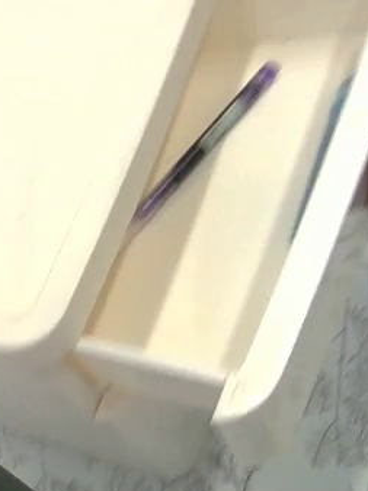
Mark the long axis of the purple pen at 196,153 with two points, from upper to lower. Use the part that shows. 277,64 and 128,228
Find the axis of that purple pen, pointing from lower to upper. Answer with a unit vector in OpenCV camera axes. [0.62, -0.73, 0.30]
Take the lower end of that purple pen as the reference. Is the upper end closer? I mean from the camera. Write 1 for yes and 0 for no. 0
